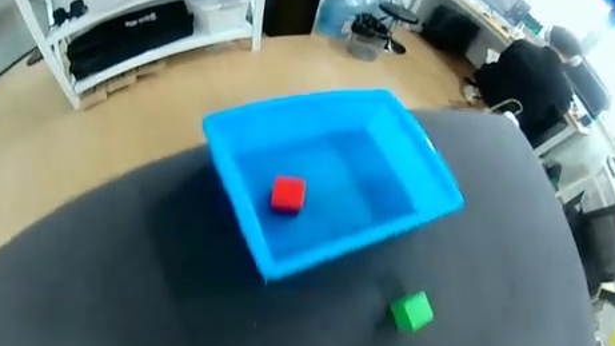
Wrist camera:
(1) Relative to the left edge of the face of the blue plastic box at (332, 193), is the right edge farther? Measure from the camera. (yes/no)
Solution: Yes.
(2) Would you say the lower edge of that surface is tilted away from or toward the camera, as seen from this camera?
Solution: Toward the camera.
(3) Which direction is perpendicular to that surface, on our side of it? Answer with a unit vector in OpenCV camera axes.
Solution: (0.22, -0.53, -0.82)
